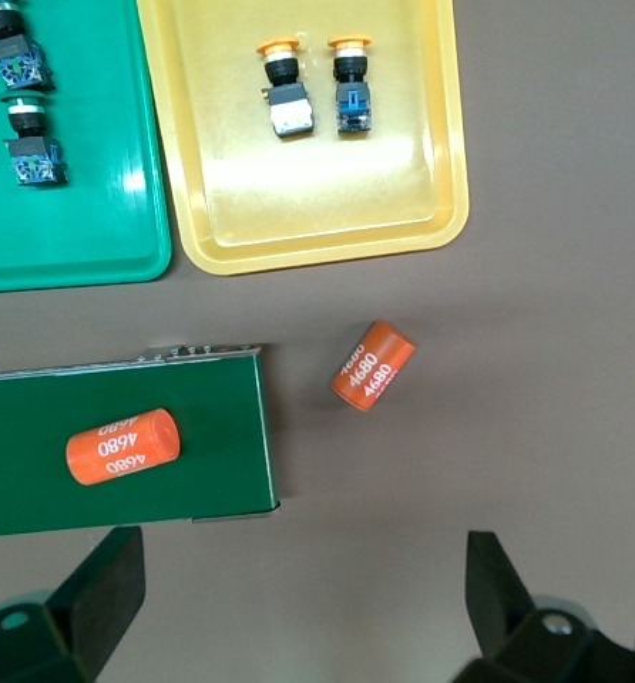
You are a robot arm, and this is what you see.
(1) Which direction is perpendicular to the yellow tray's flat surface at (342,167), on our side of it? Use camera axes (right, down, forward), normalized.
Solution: x=-0.02, y=0.20, z=-0.98
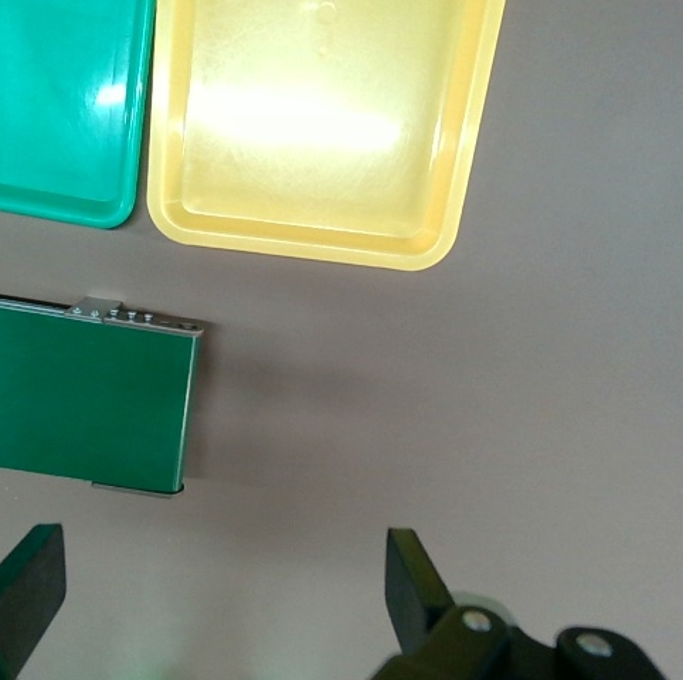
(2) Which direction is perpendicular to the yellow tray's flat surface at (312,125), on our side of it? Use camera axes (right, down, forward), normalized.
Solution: x=0.10, y=0.30, z=-0.95
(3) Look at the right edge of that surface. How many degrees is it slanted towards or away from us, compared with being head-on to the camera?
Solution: Away by 3°.
